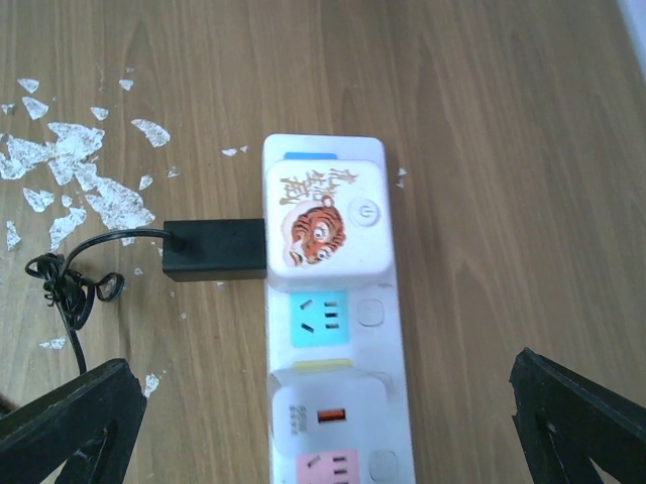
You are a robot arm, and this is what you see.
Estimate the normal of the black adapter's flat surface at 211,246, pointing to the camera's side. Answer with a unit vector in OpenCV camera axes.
[0.14, -0.22, -0.97]
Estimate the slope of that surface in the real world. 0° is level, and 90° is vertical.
3 deg
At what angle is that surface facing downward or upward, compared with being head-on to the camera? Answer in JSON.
{"direction": "up", "degrees": 12}
